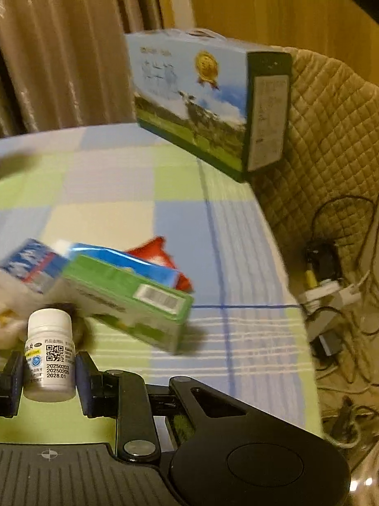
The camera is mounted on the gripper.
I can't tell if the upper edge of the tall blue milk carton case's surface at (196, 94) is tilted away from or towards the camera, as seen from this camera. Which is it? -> towards
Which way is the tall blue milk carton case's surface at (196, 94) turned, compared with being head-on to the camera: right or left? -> left
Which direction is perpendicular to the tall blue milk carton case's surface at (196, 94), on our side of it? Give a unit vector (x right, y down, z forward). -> (-0.77, 0.40, -0.50)
